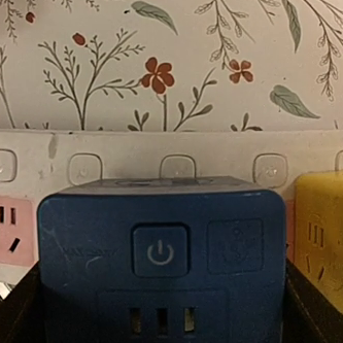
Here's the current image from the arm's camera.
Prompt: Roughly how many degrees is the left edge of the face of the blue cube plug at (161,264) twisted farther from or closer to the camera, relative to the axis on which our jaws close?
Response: Farther from the camera by 2 degrees

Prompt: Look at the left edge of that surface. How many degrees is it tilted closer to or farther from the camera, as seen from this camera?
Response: Farther from the camera by 2 degrees

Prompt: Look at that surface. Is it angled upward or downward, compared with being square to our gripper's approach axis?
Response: Upward

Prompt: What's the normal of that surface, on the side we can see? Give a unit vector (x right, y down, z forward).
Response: x=-0.01, y=-0.04, z=-1.00

